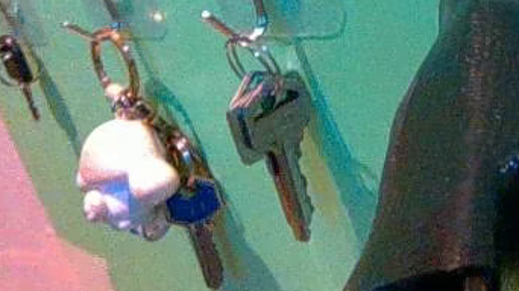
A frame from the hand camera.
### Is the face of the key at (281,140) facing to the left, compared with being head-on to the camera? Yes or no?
No

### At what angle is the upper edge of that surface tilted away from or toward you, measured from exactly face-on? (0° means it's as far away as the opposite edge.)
19 deg toward me

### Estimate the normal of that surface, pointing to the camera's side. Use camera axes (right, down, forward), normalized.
(0.55, 0.28, -0.79)

